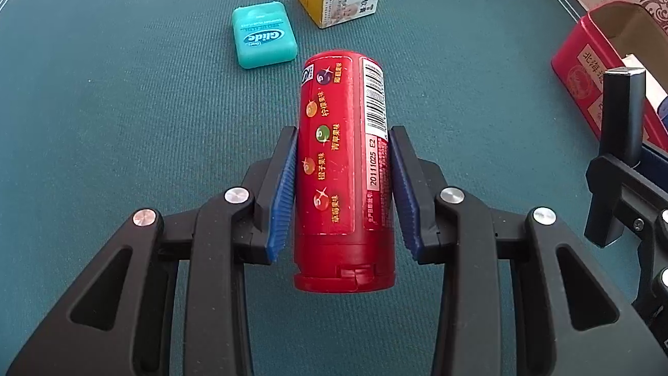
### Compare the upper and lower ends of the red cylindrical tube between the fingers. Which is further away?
upper

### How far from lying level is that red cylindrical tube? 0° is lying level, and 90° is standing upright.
6°

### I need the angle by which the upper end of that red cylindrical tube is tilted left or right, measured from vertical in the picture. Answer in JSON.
{"direction": "left", "degrees": 2}

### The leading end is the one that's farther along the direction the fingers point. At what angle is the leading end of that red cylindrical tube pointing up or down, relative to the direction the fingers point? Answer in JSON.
{"direction": "up", "degrees": 40}

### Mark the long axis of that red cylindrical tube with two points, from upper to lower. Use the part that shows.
[338, 50] and [346, 292]

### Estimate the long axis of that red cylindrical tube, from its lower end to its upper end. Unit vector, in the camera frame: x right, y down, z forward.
[-0.02, -0.98, 0.19]

